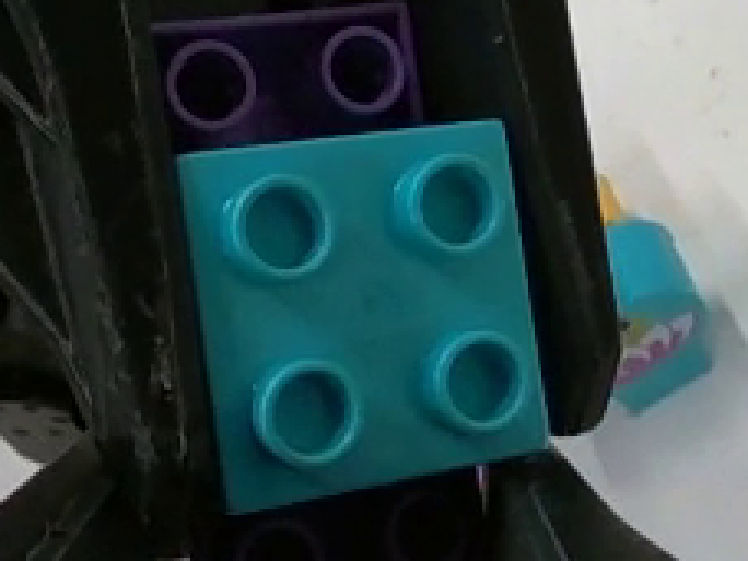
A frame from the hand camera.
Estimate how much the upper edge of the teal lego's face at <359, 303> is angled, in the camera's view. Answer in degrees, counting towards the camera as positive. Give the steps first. Normal (right, down, forward): (0.28, -0.08, -0.96)
Result: -4
